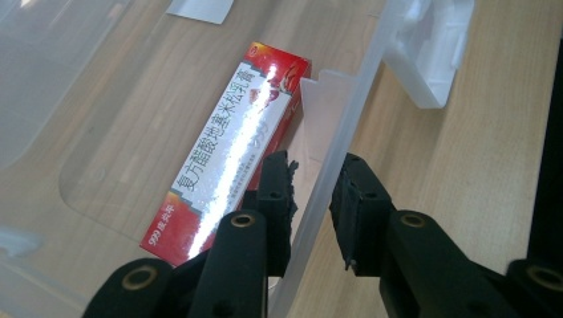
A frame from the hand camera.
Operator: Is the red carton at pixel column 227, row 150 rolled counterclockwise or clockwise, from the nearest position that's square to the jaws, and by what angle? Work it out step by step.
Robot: Ends: upper column 285, row 45; lower column 167, row 261
Axis, lower to upper (right, down, forward): [0.44, -0.88, 0.19]
Fingers: [0.00, -0.30, 0.95]
Result: clockwise by 30°
